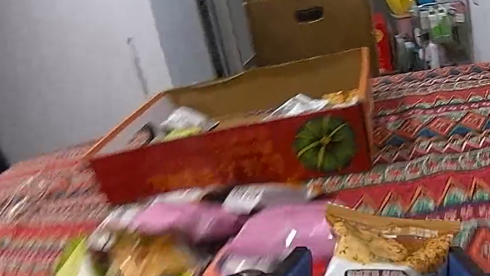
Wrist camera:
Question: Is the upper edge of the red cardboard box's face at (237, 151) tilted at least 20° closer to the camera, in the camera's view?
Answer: yes

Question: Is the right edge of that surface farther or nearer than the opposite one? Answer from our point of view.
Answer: nearer

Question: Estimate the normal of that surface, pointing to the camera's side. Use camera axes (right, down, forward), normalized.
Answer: (-0.26, 0.47, -0.84)

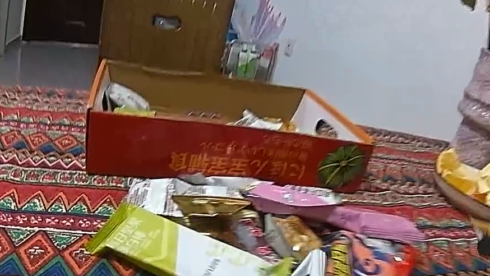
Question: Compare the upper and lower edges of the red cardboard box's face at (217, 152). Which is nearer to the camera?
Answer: the upper edge

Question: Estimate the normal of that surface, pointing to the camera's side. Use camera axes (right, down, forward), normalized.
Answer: (0.24, 0.44, -0.87)

